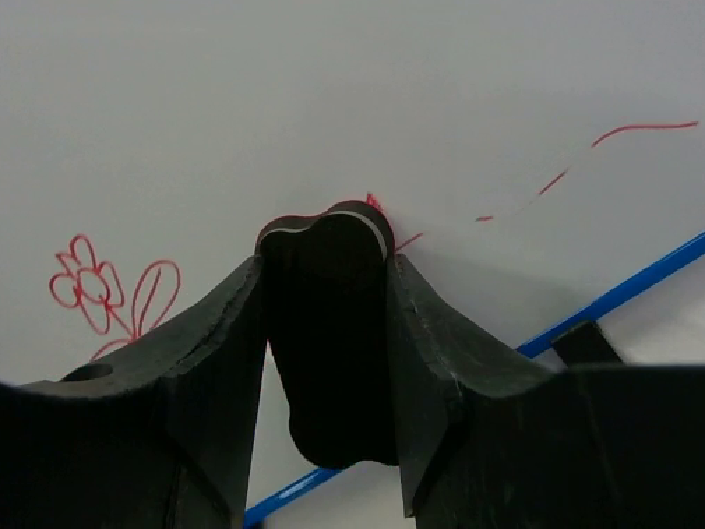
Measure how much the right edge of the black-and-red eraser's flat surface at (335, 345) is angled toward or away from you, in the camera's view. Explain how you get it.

Normal (right, down, forward): [-0.15, 0.28, -0.95]
Result: 11 deg toward

